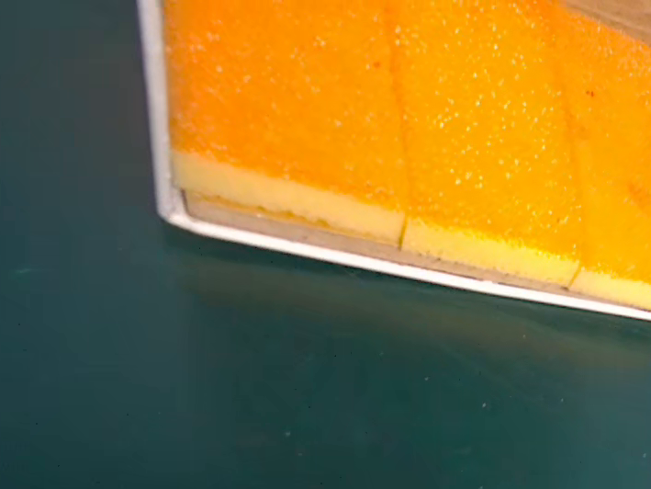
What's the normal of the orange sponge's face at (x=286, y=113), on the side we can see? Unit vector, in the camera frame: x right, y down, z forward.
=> [0.17, -0.59, -0.79]
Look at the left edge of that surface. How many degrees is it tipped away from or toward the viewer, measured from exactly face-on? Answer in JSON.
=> {"direction": "toward", "degrees": 13}
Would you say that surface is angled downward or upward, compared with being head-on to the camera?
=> Up.
